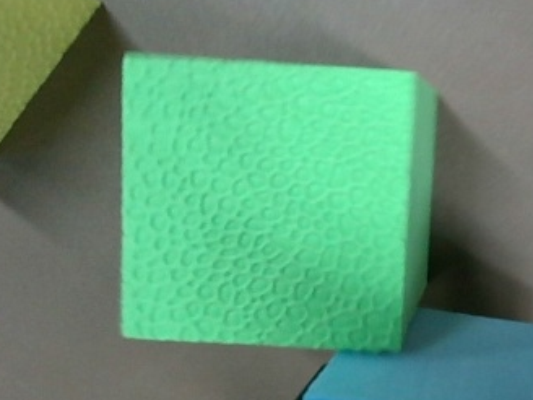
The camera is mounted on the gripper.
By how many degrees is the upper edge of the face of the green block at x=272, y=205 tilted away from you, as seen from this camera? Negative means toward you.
-7
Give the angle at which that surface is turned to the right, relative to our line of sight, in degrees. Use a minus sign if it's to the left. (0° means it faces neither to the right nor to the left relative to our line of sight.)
-18
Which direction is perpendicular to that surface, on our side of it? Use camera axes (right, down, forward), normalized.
x=-0.31, y=0.11, z=-0.94
